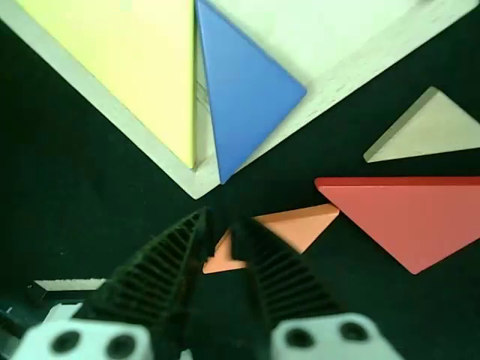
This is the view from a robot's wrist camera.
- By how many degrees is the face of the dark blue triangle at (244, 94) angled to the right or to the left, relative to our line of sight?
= left by 1 degree
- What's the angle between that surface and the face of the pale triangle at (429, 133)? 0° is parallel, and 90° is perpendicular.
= 2 degrees
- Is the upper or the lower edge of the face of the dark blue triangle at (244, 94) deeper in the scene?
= lower
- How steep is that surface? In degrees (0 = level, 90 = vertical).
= 2 degrees
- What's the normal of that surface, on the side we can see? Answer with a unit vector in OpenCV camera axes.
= (-0.02, 0.49, -0.87)
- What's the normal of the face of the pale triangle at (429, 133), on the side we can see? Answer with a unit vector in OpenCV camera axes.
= (-0.05, 0.47, -0.88)
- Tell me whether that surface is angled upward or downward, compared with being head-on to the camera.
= down
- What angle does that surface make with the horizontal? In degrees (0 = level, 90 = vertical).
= 2 degrees
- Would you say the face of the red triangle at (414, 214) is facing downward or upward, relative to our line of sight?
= down
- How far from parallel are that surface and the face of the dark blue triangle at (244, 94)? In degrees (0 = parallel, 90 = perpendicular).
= 2 degrees
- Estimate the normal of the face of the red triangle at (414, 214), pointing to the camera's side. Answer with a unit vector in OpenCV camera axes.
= (-0.05, 0.50, -0.87)
